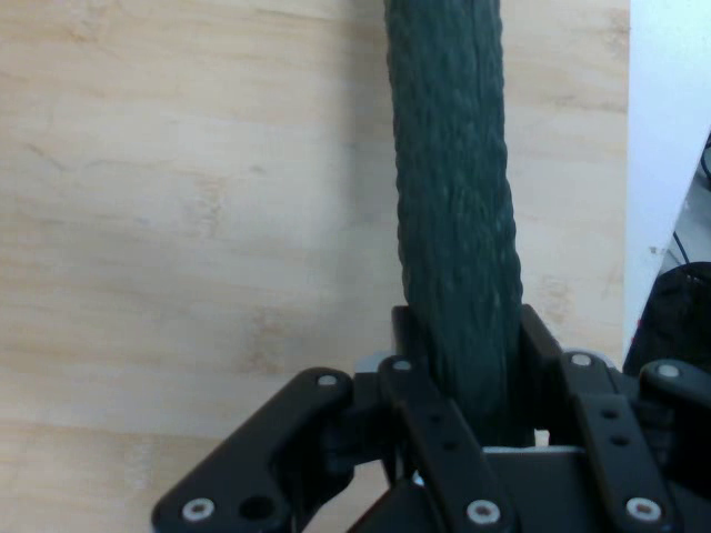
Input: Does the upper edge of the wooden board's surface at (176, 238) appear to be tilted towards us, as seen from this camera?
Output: no
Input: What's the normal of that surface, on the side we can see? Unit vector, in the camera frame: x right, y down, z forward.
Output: (0.08, -0.23, -0.97)
